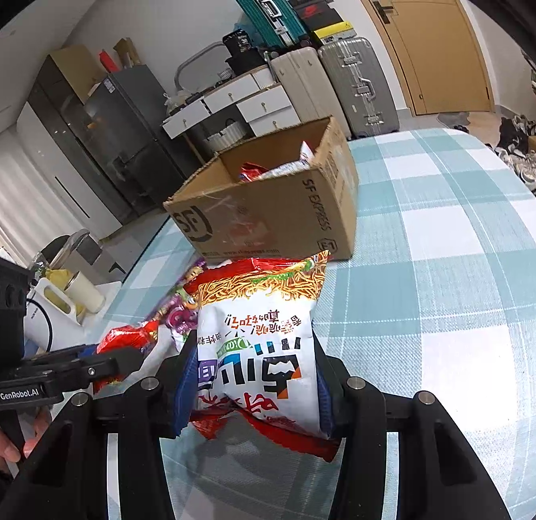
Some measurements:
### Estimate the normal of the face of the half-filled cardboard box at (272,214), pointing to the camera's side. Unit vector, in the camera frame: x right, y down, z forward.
(-0.36, 0.74, -0.57)

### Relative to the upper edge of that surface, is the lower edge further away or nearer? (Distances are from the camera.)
further away

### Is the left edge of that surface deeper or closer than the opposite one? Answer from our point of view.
deeper

